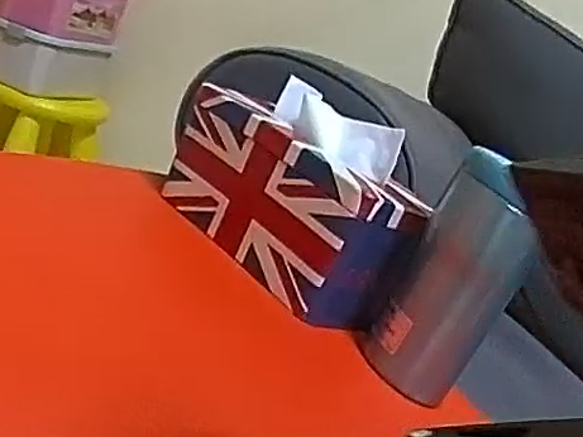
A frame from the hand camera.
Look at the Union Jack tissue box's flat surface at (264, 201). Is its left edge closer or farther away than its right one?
Farther away.

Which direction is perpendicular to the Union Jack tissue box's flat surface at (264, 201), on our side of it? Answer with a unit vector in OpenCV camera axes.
[-0.63, -0.10, -0.77]

